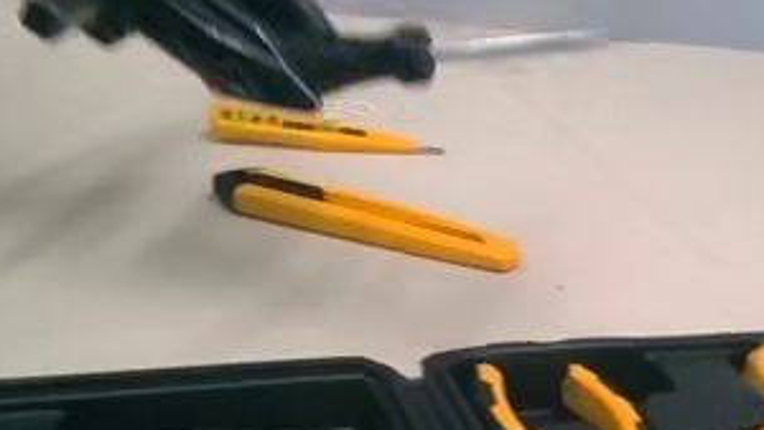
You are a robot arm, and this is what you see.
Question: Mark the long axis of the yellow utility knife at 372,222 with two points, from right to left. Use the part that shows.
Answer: 521,258 and 212,184

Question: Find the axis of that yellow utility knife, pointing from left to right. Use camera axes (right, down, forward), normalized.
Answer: (0.96, 0.22, -0.18)

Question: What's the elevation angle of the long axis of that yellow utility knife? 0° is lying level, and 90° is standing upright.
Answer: 6°.

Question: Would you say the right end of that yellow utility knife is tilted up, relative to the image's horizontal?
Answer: Nope.

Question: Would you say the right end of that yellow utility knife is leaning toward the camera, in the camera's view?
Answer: Yep.

